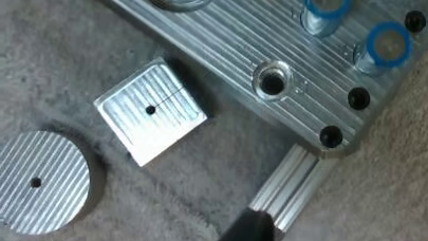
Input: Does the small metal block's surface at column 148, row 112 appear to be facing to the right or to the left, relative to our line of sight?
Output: left
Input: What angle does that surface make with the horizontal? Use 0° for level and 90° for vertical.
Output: 1 degree
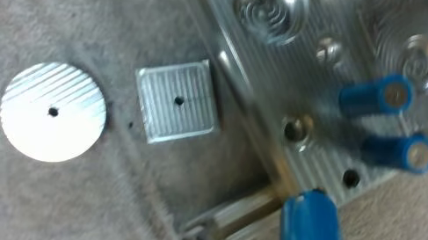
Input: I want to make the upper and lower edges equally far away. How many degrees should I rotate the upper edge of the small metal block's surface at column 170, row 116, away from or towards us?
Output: turn it 2 degrees towards us
